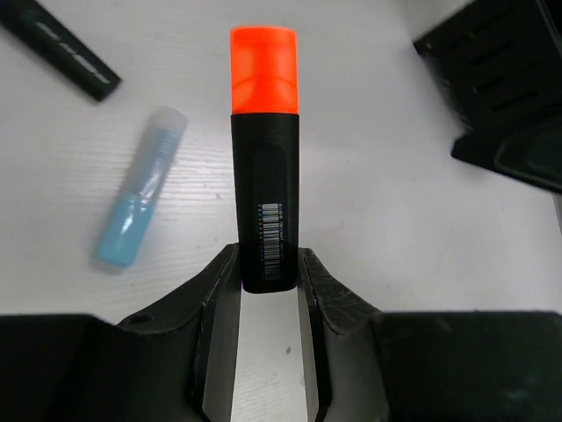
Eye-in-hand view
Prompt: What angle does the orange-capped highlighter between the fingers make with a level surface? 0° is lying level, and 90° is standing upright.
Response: 18 deg

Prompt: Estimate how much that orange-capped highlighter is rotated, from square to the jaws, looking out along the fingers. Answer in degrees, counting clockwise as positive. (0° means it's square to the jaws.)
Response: 0

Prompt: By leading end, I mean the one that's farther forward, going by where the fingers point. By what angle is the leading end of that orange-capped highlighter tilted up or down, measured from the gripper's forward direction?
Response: 49 deg up

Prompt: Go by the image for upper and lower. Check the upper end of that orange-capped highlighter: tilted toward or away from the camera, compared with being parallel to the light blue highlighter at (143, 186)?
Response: toward

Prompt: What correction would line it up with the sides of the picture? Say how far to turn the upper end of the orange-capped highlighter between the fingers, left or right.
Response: turn it 1 deg right

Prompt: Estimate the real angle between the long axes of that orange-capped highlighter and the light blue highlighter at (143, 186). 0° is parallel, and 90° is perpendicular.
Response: 38 deg

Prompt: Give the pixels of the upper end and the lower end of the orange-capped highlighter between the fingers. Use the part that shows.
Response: (265, 26) and (268, 292)

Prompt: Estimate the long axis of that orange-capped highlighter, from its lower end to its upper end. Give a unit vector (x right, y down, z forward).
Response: [0.00, -0.99, -0.15]

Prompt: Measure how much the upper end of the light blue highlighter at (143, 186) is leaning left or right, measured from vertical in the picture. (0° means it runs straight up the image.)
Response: 21 deg right

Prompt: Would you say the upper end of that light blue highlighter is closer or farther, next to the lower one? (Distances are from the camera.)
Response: farther

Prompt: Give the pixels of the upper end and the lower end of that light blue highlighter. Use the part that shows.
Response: (172, 109) and (113, 265)

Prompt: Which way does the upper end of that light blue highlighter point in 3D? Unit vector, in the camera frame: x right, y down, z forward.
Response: [0.13, -0.87, 0.47]

